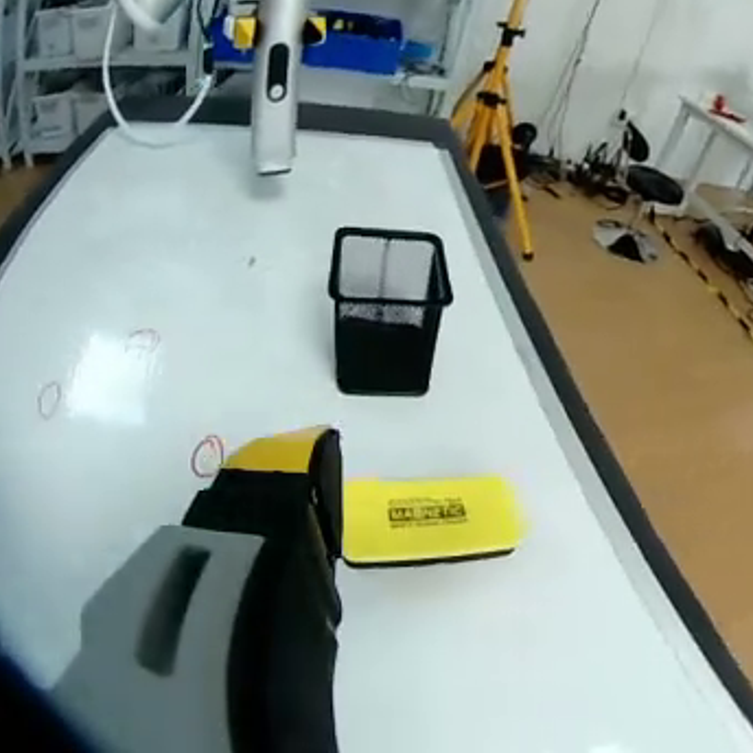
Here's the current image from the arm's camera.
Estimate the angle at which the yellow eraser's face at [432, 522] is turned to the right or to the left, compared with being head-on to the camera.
To the right by 4°
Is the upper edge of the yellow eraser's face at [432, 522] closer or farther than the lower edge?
Farther
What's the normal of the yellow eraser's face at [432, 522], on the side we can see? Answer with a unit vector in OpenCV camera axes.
[0.02, -0.57, -0.82]
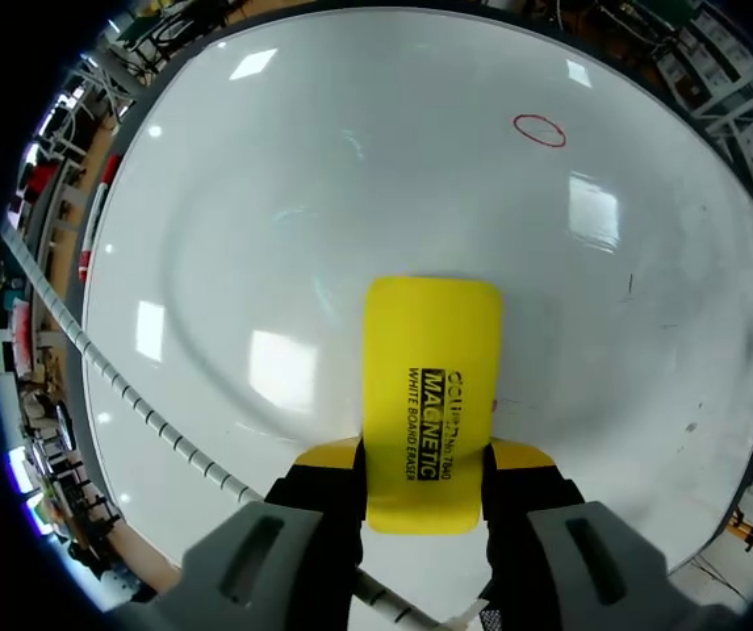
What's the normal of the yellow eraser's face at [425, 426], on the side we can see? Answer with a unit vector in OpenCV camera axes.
[-0.10, -0.02, -0.99]
